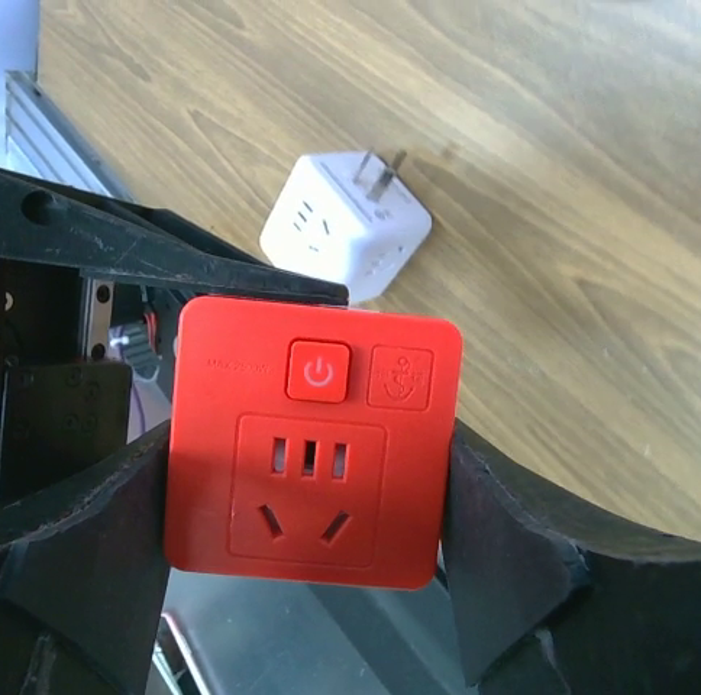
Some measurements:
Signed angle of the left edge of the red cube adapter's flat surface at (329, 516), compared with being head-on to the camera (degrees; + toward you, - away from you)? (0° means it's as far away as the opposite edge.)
0

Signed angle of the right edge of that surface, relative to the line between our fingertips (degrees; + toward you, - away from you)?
-1

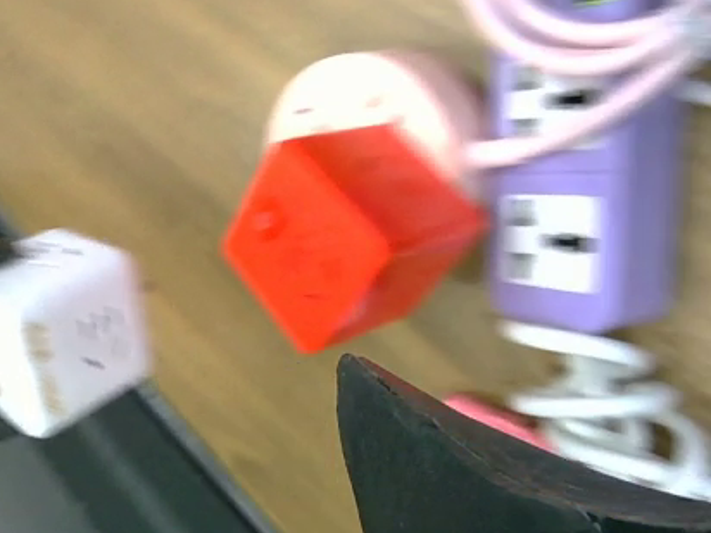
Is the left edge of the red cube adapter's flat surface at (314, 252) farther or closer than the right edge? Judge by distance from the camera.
farther

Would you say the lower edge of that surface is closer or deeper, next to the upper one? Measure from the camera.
deeper

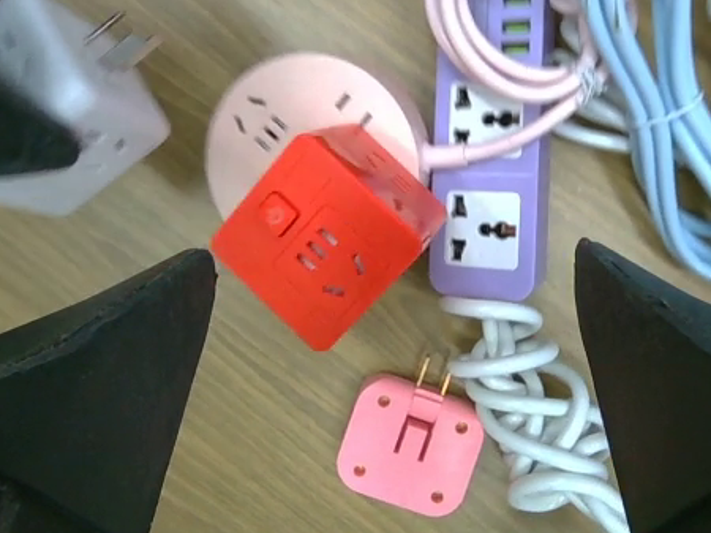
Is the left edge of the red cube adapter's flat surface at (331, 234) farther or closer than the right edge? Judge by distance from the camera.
farther

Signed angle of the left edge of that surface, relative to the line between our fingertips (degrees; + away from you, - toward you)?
8

